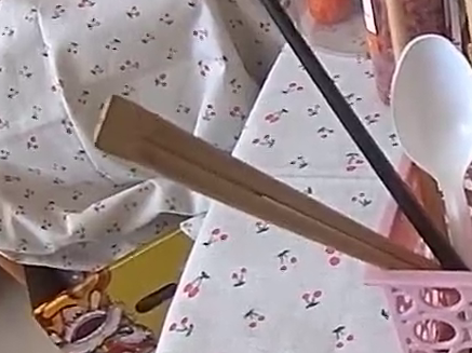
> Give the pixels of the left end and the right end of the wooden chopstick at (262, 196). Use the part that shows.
(100, 116) and (429, 272)
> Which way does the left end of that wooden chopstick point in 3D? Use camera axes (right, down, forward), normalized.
x=-0.69, y=-0.33, z=-0.64
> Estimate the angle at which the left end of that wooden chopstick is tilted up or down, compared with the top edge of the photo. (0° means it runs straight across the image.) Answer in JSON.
{"direction": "up", "degrees": 25}
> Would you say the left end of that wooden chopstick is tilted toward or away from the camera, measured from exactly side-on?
toward
